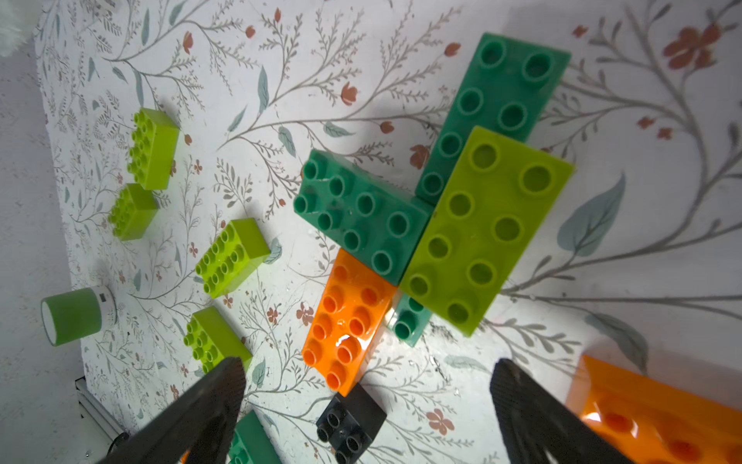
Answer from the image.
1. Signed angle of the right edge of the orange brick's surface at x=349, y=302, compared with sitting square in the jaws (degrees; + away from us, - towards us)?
-26
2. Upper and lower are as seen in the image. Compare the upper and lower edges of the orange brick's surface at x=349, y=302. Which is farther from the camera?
Lower
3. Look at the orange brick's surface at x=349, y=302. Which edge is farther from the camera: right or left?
Left
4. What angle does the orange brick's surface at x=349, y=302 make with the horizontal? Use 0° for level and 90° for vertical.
4°
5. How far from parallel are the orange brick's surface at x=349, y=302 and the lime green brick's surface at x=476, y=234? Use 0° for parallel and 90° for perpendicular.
4°
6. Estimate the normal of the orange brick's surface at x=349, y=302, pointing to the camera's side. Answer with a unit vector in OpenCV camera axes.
(-0.43, 0.19, -0.88)
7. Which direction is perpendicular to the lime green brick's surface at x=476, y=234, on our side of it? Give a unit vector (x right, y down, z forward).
(-0.47, 0.13, -0.87)
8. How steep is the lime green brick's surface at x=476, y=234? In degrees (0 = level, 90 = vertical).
0°
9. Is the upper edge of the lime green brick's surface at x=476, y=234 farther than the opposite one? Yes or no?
No
